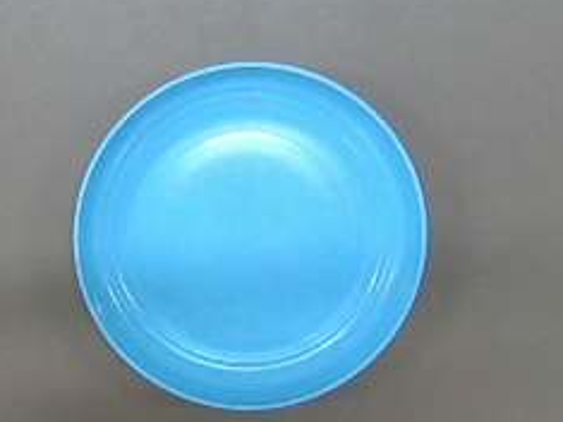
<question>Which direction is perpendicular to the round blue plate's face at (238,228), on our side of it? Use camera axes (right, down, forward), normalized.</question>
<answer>[0.09, 0.12, -0.99]</answer>
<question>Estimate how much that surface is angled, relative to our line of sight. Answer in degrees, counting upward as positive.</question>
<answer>-8</answer>
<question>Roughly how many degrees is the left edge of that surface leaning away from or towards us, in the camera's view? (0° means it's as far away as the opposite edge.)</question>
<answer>3° towards</answer>
